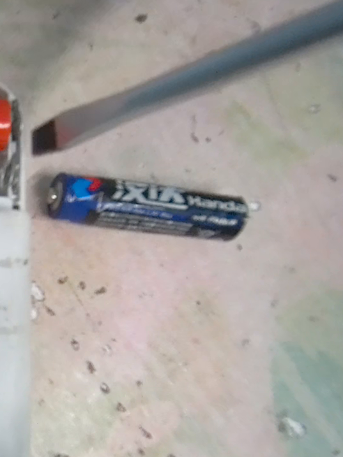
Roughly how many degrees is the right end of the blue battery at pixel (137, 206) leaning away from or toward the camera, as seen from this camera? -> Away by 32 degrees
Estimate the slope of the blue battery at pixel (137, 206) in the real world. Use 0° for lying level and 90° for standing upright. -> 1 degree
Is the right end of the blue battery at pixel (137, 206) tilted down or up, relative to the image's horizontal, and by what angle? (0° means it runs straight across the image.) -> Down by 8 degrees
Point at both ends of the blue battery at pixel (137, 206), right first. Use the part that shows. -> (246, 221) and (47, 194)
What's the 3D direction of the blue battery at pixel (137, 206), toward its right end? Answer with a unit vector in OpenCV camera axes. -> (0.81, 0.15, 0.57)
